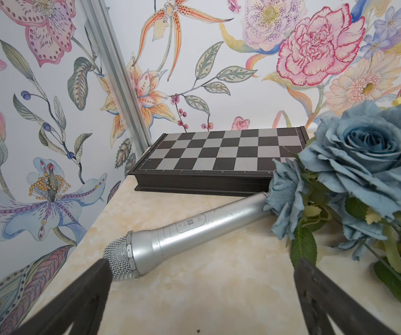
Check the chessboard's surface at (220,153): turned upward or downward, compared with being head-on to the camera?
upward

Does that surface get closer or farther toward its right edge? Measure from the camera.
closer

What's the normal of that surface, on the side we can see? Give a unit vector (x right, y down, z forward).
x=-0.18, y=-0.82, z=-0.55

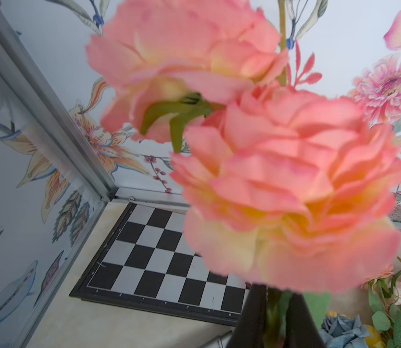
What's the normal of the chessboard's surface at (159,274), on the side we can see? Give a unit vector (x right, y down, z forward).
x=-0.07, y=-0.60, z=-0.80

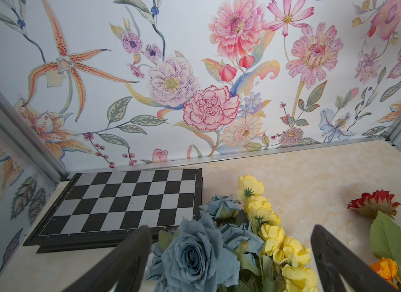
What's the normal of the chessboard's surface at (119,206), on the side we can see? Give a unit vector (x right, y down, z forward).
x=-0.07, y=-0.75, z=-0.66

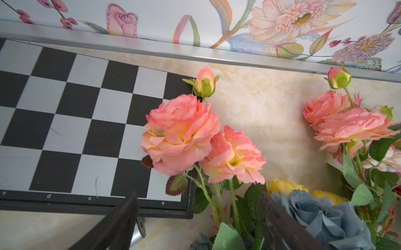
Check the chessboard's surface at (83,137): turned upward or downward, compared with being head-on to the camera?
upward

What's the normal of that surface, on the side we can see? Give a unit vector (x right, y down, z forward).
x=0.20, y=-0.21, z=-0.96

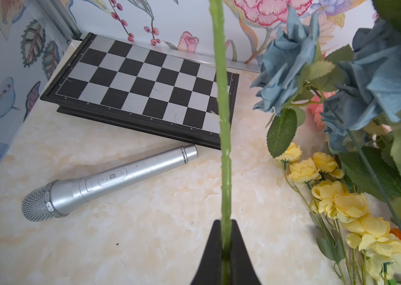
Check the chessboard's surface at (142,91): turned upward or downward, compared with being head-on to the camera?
upward

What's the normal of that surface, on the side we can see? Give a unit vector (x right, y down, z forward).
x=0.02, y=-0.36, z=-0.93

